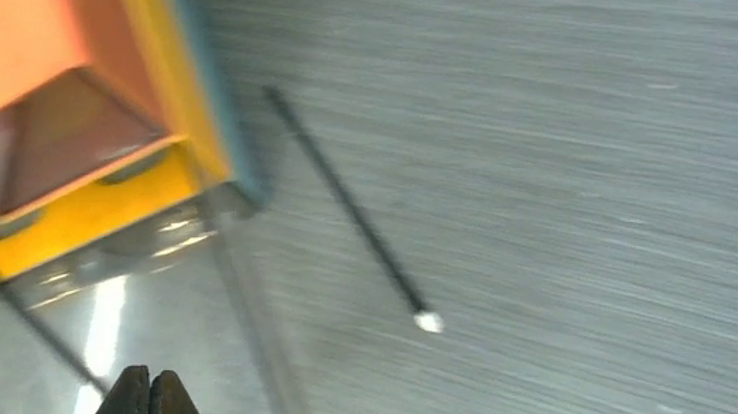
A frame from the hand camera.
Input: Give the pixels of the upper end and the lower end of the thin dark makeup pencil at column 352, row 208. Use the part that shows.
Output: column 267, row 85 and column 437, row 333
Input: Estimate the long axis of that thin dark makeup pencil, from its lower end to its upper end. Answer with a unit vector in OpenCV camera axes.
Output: x=-0.55, y=-0.81, z=0.17
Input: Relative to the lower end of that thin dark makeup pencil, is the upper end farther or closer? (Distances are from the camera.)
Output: farther
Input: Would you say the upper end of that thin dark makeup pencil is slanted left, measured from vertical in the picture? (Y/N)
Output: Y
